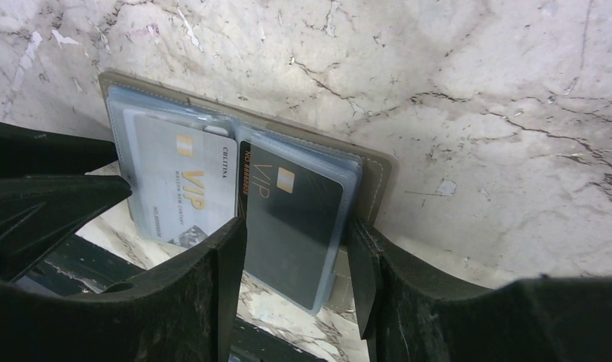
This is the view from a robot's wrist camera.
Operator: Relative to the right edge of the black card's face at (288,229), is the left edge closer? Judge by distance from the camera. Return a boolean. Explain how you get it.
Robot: Normal (right, down, forward): x=-0.45, y=0.43, z=-0.78
Result: False
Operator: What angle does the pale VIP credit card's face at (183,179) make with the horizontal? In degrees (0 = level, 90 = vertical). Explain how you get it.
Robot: Normal (right, down, forward): x=-0.32, y=0.48, z=-0.81
Up: x=-0.39, y=0.48, z=-0.79
Result: 4°
